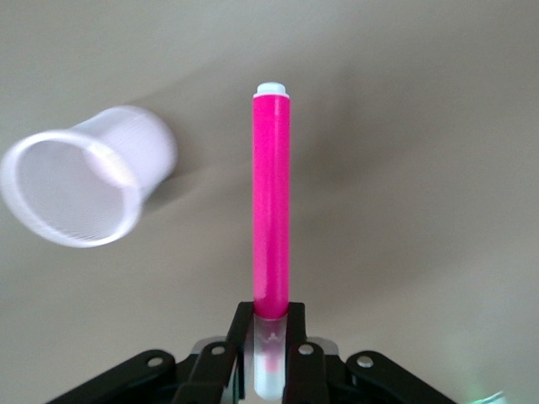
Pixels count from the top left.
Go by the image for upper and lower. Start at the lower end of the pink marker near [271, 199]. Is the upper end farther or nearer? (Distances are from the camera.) Nearer.
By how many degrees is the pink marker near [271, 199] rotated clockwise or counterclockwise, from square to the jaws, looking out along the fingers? 2° clockwise.
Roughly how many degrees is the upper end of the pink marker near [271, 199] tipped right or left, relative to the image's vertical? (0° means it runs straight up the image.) 0°.
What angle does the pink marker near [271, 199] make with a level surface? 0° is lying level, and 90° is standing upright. 17°.
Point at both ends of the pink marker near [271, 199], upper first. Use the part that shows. [271, 82] and [272, 318]
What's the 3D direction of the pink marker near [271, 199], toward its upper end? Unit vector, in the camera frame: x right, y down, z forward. x=-0.01, y=-0.98, z=-0.20
